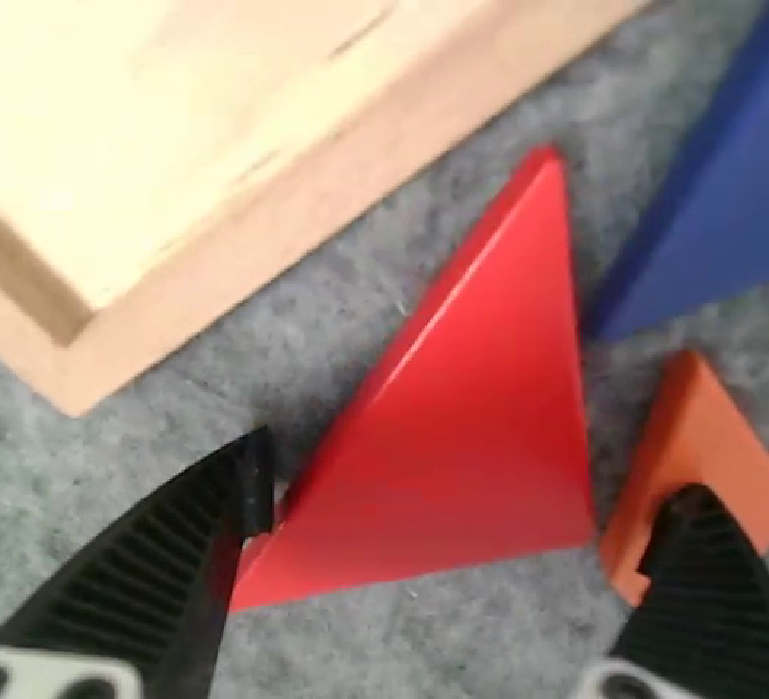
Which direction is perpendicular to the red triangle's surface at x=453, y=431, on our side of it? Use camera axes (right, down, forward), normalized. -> (0.09, 0.48, -0.87)
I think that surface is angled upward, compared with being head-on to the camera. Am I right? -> no
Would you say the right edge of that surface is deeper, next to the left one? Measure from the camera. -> yes
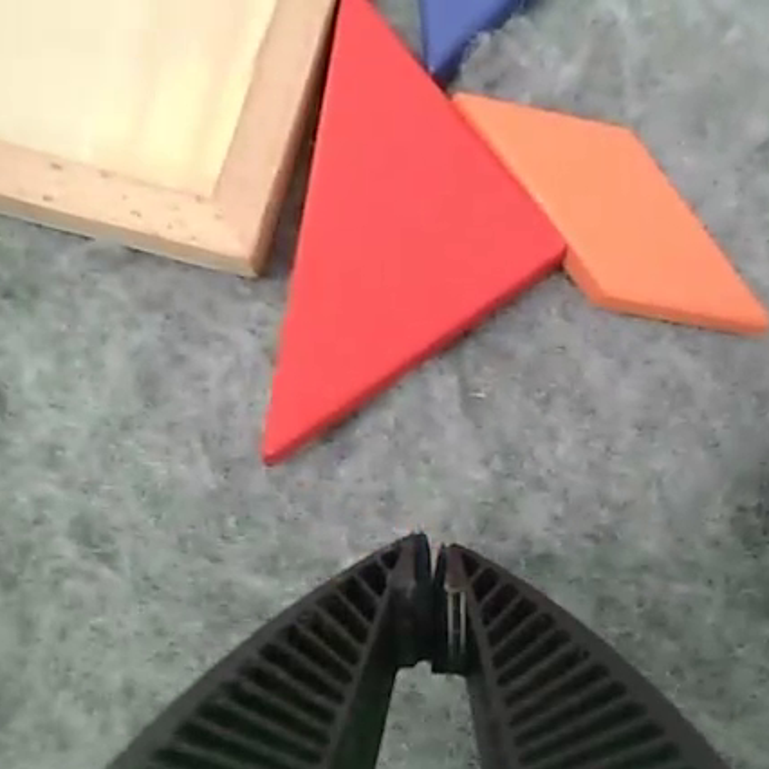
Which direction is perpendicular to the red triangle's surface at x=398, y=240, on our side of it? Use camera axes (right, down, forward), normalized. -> (0.06, -0.25, -0.97)
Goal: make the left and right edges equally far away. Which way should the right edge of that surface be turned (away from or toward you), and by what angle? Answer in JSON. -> {"turn": "toward", "degrees": 5}
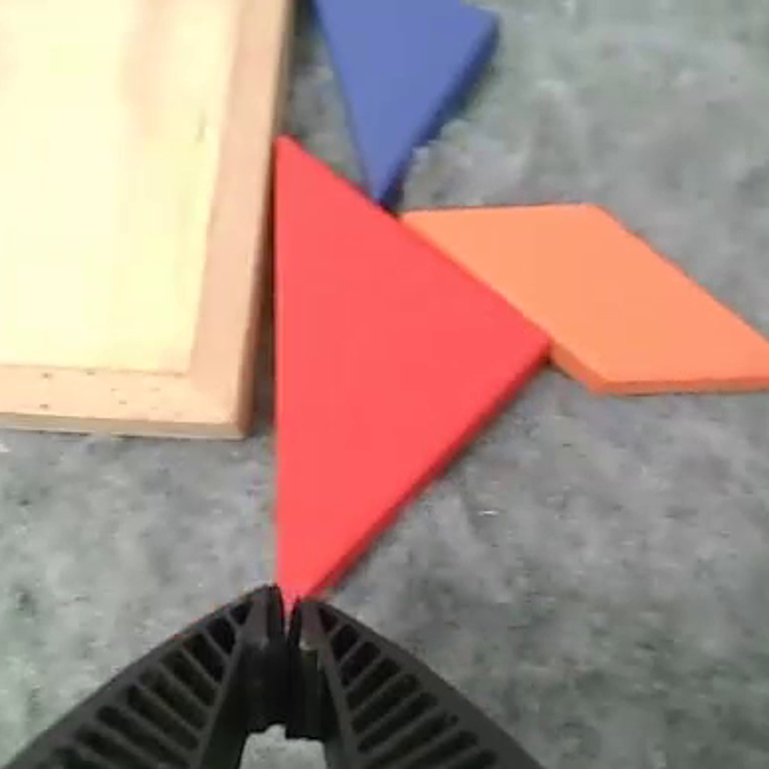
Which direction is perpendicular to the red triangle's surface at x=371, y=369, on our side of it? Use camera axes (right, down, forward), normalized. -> (-0.02, -0.39, -0.92)
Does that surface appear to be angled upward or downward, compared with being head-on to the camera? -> up
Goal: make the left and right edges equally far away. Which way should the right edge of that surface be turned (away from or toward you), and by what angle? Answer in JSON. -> {"turn": "away", "degrees": 2}
